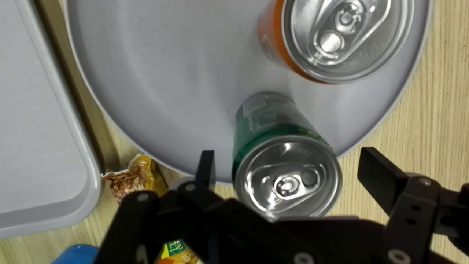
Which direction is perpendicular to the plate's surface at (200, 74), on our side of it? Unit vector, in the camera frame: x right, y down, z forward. x=-0.04, y=0.31, z=-0.95
